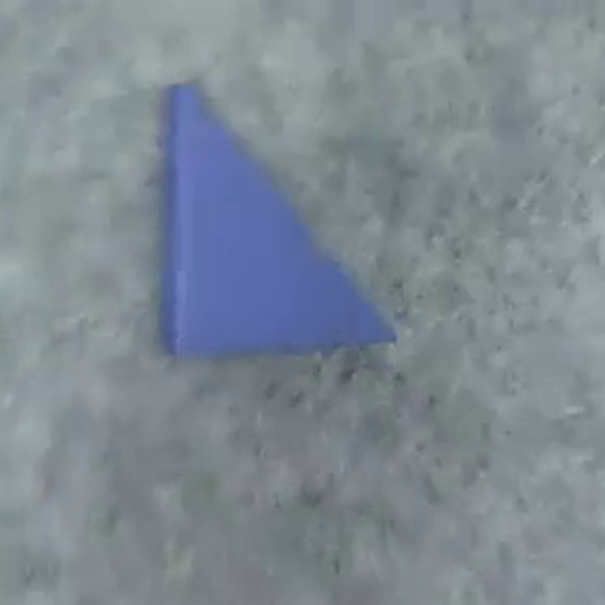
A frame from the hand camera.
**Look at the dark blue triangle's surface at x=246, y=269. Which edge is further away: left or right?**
The right edge.

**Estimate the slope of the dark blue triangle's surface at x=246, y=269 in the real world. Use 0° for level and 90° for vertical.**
1°.

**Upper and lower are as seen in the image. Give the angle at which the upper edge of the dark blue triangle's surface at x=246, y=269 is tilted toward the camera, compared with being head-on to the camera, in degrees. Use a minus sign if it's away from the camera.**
1

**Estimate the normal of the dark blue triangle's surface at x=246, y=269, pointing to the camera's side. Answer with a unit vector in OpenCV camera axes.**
[0.51, 0.05, -0.86]

